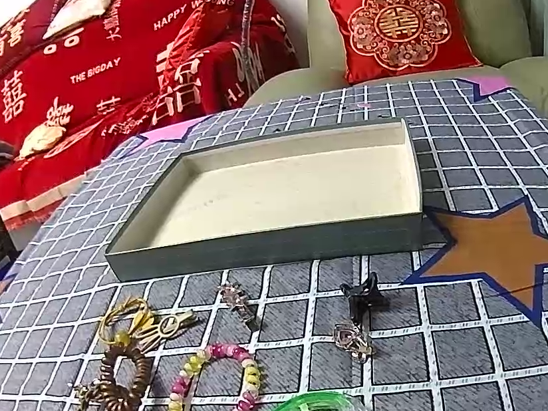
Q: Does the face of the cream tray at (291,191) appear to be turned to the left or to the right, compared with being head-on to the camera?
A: to the left
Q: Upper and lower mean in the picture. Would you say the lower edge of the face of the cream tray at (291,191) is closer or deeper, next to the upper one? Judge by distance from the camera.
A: closer
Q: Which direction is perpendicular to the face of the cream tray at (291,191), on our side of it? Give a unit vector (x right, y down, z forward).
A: (-0.25, -0.83, -0.50)
